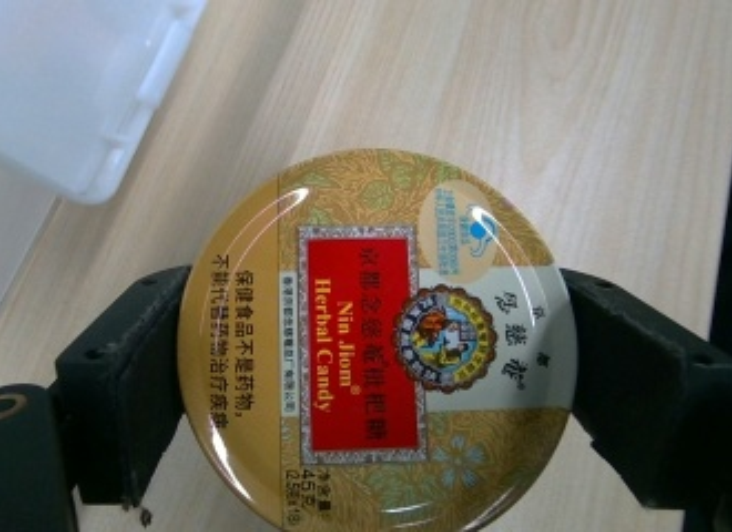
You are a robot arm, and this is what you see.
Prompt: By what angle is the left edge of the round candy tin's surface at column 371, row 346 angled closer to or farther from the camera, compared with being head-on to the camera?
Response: 6° closer to the camera

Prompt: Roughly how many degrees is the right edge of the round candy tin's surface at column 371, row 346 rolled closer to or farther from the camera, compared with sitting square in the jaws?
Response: 1° farther from the camera

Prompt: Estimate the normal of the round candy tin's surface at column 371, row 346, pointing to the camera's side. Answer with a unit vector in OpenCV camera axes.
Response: x=0.09, y=-0.15, z=-0.98

